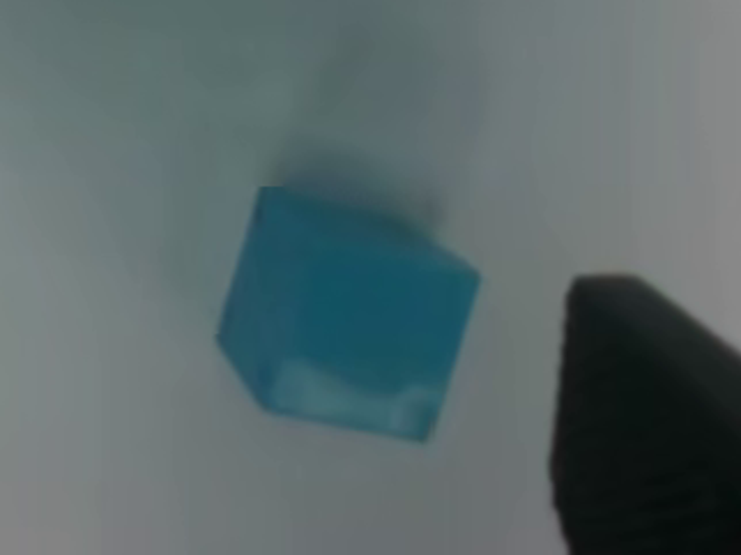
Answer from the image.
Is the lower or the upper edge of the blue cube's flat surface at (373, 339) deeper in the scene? the lower edge
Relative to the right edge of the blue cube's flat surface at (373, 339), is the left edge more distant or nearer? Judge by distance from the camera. nearer
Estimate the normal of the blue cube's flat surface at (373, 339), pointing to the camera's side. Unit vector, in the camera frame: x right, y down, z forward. x=0.35, y=0.26, z=-0.90
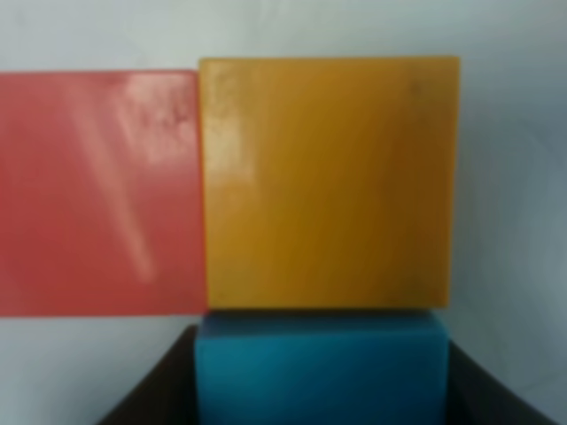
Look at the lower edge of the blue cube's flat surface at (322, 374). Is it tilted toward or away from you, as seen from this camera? away from me
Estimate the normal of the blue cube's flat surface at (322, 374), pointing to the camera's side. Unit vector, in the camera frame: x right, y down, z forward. x=0.02, y=0.20, z=-0.98
